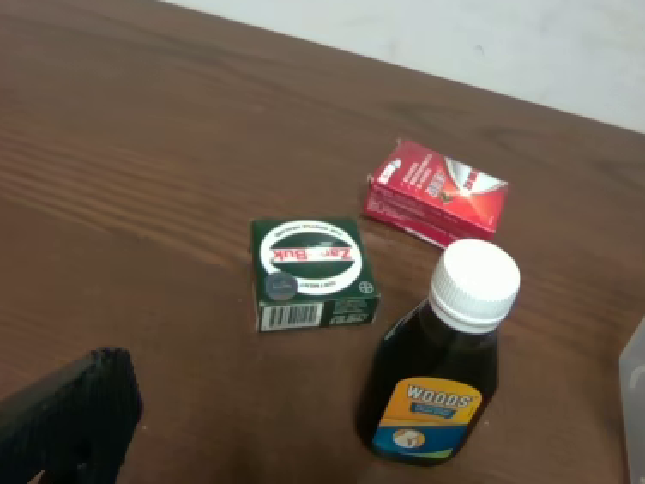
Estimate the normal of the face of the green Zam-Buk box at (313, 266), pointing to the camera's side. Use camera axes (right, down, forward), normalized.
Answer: x=0.14, y=-0.67, z=-0.73
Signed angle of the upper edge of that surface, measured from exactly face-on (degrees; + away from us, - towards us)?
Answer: 40
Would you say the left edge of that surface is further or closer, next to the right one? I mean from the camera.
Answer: Closer
